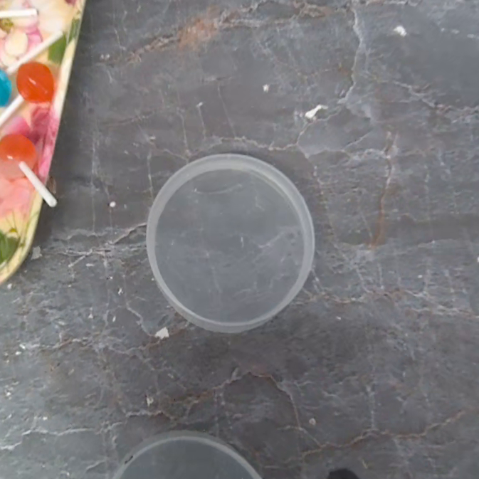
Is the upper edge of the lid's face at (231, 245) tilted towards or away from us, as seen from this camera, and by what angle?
11 degrees away.
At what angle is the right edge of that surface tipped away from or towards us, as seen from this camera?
5 degrees away.
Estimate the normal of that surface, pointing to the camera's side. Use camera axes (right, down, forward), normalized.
[0.10, -0.20, -0.97]
